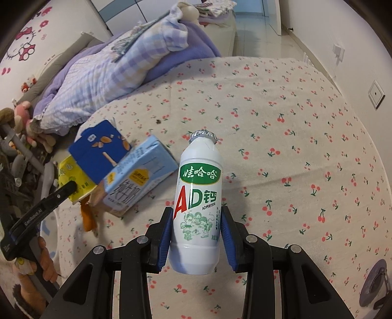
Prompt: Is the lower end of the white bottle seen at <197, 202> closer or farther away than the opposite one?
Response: Closer

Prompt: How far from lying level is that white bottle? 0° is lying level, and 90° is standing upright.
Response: 0 degrees

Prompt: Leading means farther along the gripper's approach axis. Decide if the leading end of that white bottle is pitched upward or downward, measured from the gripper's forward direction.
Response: Up

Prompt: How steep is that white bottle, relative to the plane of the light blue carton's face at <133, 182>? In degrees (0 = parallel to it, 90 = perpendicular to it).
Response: 45 degrees

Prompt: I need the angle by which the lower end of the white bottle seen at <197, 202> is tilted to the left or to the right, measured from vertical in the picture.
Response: Left by 5 degrees

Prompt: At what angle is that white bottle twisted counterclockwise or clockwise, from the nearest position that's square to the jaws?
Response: CW by 6 degrees

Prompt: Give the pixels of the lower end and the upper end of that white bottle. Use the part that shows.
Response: <190, 274> and <203, 130>

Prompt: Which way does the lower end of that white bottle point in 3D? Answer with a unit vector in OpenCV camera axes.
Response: (-0.09, 0.89, -0.44)

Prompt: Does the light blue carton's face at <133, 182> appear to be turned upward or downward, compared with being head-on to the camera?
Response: Down

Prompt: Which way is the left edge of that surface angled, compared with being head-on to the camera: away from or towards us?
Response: Towards

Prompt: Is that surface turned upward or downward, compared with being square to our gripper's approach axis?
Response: Down

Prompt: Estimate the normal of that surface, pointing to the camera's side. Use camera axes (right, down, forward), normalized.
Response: (0.52, 0.52, -0.68)

